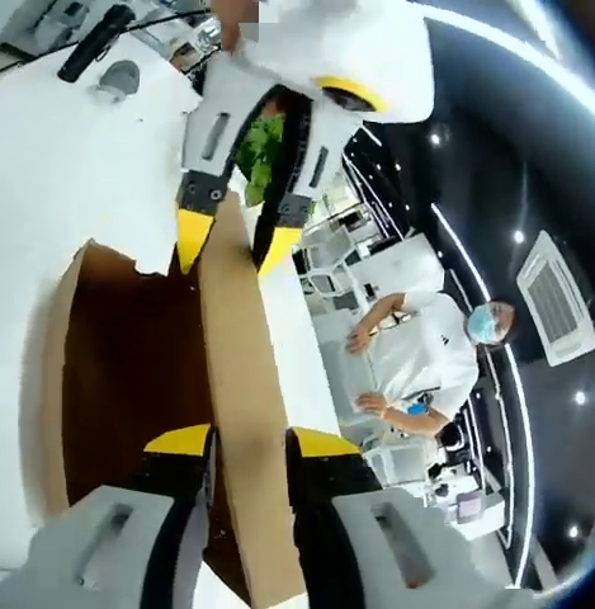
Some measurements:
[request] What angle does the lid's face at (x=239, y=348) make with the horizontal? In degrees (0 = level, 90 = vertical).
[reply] 31 degrees
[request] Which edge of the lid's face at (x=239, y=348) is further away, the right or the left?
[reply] The right edge
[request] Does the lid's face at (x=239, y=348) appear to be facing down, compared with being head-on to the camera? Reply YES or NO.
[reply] NO
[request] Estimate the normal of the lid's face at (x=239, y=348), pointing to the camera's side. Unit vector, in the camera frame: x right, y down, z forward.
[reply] [0.51, -0.53, -0.68]
